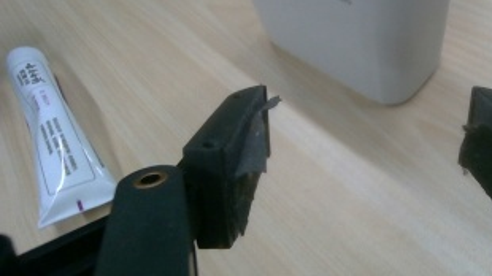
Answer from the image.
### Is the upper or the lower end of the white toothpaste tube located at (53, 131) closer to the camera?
lower

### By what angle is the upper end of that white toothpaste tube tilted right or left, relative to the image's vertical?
left by 21 degrees

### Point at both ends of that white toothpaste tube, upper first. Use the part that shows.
(20, 47) and (84, 211)

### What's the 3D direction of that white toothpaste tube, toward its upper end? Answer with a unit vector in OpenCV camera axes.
[-0.52, -0.65, 0.55]

